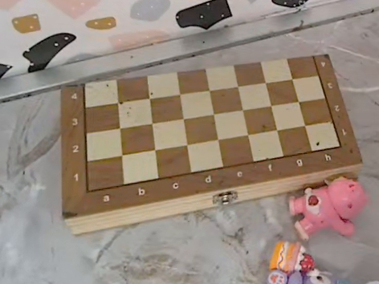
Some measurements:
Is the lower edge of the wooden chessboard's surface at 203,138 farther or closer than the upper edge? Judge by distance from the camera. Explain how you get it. Normal (right, down, forward): [-0.09, -0.52, -0.85]
Result: Closer
